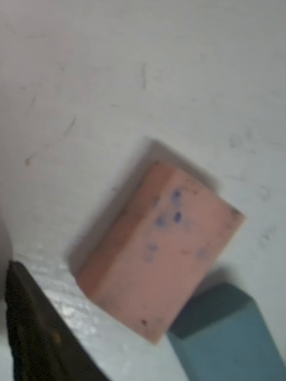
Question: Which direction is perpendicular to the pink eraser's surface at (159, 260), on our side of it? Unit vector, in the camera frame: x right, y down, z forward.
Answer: (0.54, 0.32, -0.78)

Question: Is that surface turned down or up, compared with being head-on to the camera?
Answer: down

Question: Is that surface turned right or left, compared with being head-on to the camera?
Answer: right

